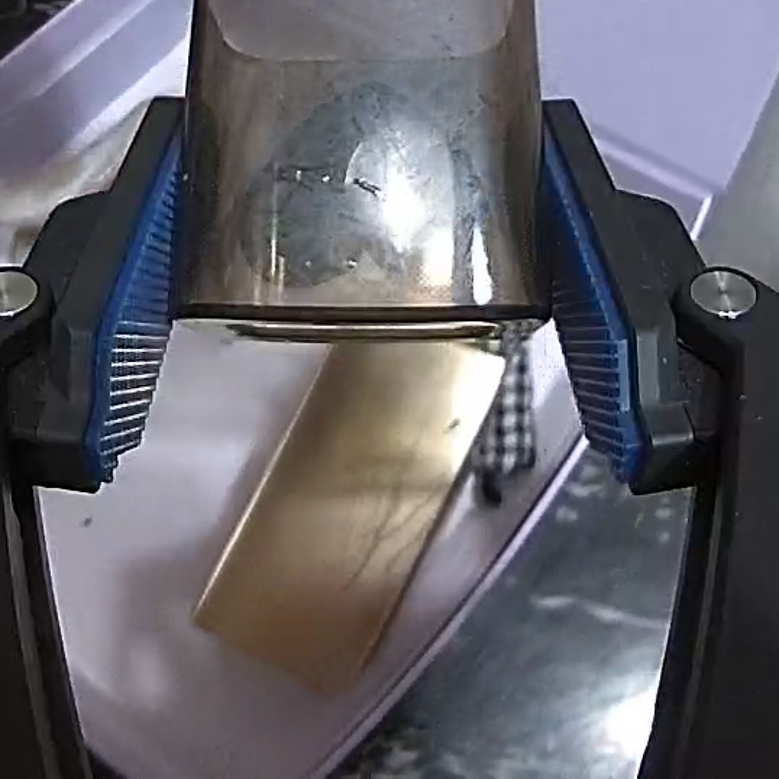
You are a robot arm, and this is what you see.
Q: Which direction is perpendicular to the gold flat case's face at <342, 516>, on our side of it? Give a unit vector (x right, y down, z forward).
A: (-0.15, -0.09, -0.98)
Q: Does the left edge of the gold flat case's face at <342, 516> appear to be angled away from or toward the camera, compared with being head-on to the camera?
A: Away
